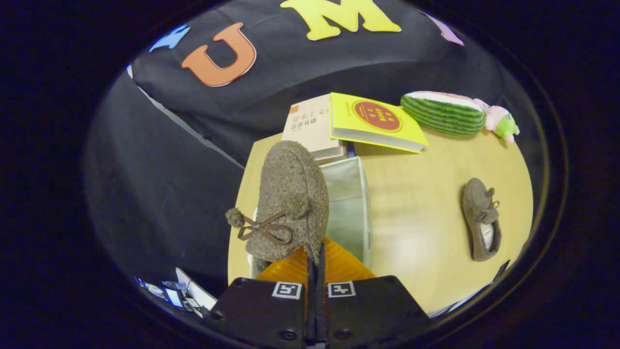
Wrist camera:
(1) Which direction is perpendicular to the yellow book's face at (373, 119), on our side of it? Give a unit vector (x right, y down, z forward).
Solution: [0.10, -0.46, -0.88]
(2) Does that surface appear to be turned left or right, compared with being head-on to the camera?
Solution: right
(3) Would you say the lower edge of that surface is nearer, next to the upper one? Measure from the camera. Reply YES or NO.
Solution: YES
